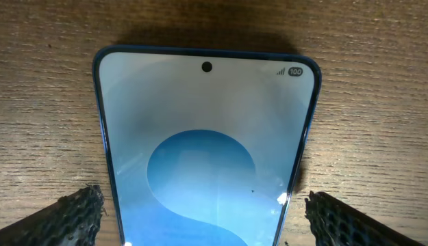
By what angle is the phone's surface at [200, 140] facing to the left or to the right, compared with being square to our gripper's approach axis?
1° to the left

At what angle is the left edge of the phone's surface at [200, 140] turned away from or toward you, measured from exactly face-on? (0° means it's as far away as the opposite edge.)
3° away from me

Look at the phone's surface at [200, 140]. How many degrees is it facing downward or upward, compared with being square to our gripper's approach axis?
2° upward

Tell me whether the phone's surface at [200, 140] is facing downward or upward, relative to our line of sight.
Downward

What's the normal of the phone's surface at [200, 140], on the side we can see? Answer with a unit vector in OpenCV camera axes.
(0.00, 0.41, -0.91)

